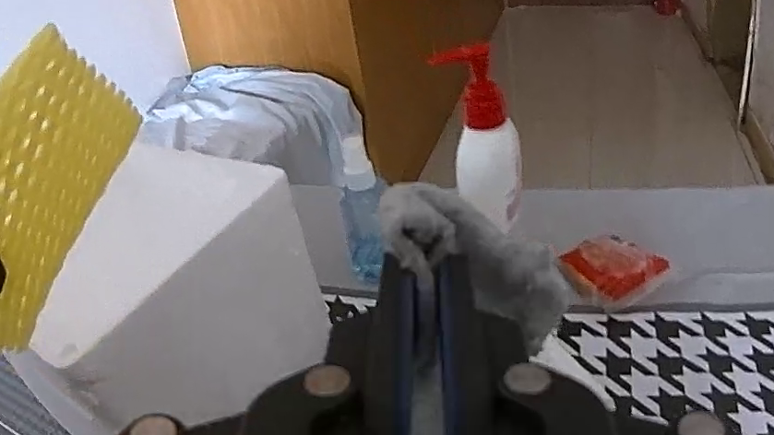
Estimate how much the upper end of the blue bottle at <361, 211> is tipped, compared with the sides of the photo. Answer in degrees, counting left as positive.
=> 5
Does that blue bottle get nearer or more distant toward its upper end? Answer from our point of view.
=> nearer
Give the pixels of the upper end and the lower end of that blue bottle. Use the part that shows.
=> <355, 136> and <367, 286>
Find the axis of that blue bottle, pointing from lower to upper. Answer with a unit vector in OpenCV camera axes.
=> x=-0.05, y=-0.87, z=-0.50
